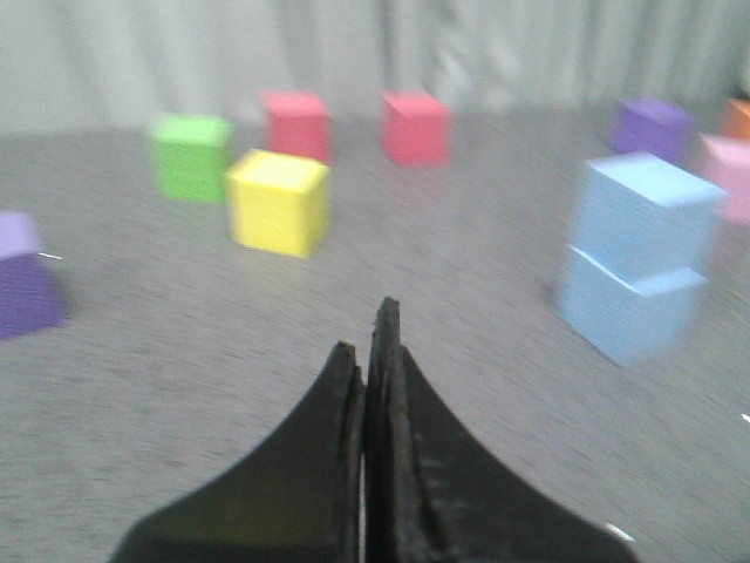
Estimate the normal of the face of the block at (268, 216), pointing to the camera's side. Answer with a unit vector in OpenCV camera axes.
x=-0.25, y=0.56, z=-0.79
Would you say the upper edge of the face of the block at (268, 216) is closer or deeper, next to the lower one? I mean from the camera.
closer
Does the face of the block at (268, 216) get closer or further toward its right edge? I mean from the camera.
closer
